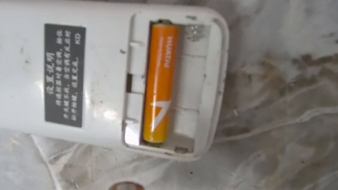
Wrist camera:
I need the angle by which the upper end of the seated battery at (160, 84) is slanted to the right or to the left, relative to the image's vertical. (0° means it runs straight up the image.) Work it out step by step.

Ends: upper (164, 20); lower (155, 145)
Result: 4° to the right.

